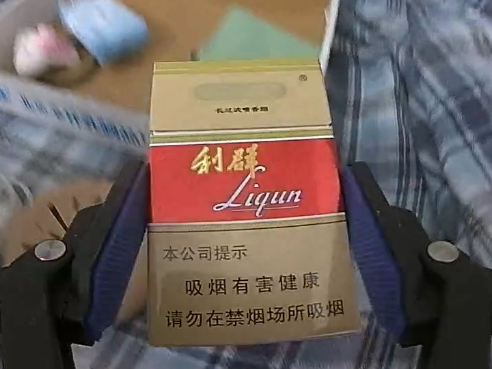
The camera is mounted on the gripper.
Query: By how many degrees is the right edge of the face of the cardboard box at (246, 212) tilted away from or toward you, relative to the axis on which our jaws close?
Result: 0 degrees.
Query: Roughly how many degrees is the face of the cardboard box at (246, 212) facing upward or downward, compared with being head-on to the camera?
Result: 11 degrees upward.
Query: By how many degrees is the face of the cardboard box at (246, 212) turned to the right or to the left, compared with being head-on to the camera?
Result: 1 degree to the right.
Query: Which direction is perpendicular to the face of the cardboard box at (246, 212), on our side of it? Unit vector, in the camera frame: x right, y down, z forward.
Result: [0.02, -0.25, -0.97]
